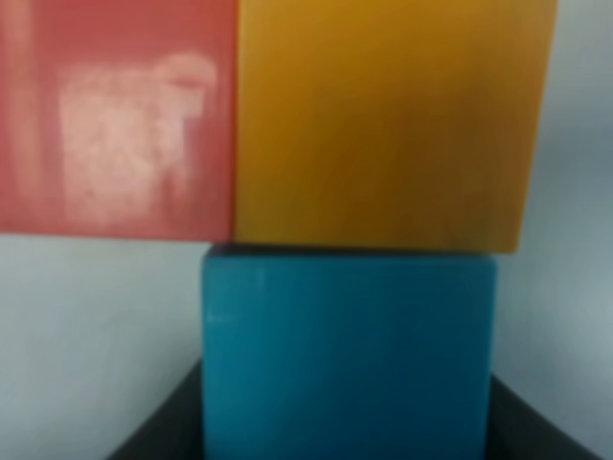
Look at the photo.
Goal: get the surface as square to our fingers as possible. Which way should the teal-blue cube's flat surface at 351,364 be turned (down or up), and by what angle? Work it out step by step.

Normal (right, down, forward): [0.03, 0.21, -0.98]
Fingers: [-0.03, -0.38, 0.92]
Result: turn it 11° down

